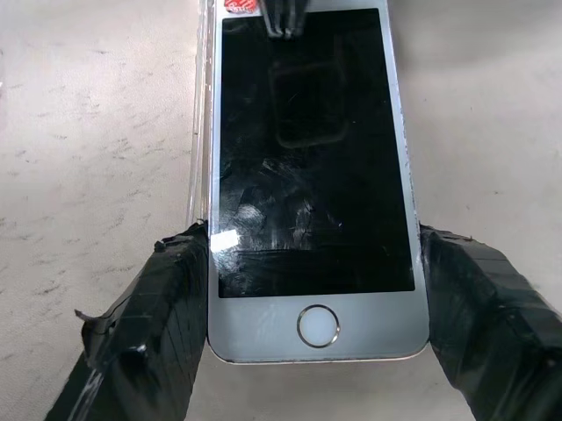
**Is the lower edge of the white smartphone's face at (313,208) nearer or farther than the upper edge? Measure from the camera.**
Nearer

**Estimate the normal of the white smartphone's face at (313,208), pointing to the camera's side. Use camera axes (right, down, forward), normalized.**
(-0.05, -0.25, -0.97)

